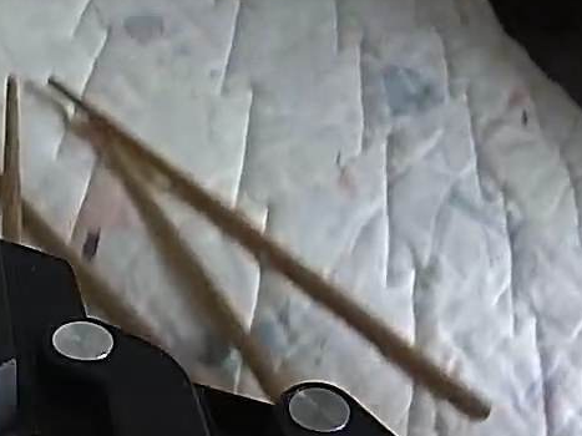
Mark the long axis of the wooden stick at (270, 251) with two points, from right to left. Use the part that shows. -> (486, 417) and (49, 80)
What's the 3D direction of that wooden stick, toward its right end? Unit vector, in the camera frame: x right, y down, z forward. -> x=0.80, y=0.60, z=-0.01
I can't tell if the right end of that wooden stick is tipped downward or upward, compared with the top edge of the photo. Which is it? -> down
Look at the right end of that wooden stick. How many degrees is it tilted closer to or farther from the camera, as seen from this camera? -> 0 degrees
